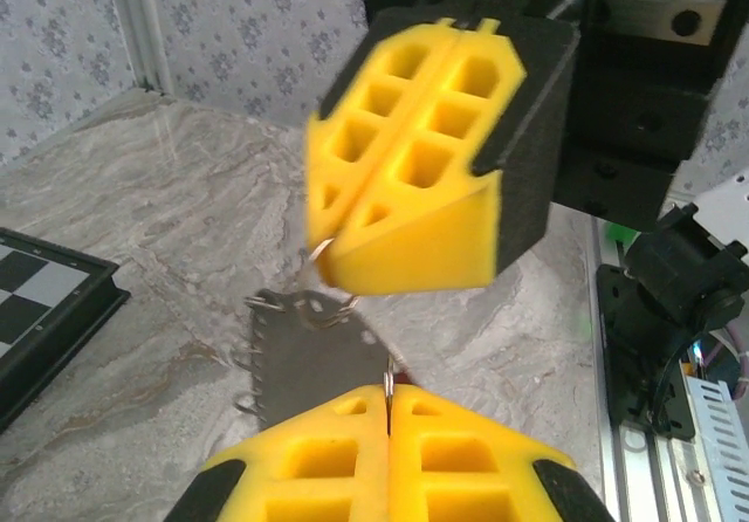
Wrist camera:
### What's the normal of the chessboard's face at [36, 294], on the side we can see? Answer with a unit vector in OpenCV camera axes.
[0.09, -0.69, -0.72]

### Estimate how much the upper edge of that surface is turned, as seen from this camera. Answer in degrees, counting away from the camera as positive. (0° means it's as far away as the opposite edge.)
44

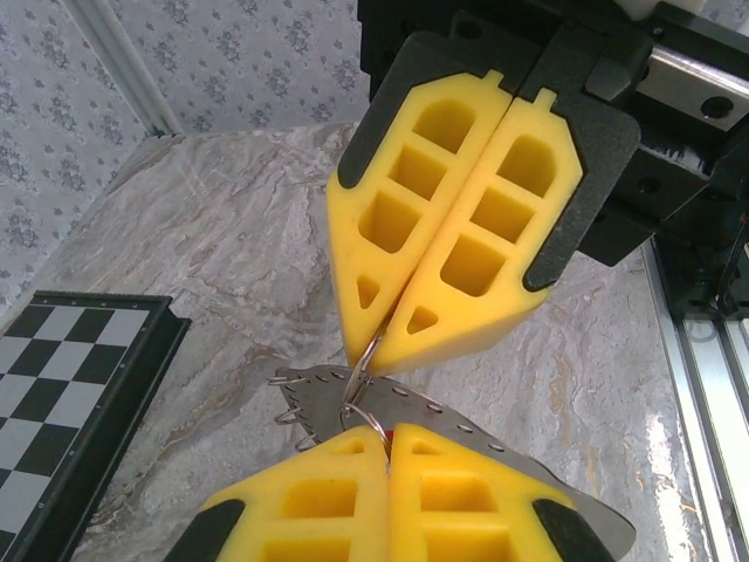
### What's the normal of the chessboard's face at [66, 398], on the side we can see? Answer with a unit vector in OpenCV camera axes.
[-0.20, -0.63, -0.75]

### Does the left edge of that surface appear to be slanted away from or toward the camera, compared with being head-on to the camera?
away from the camera

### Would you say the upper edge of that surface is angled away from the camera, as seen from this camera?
yes

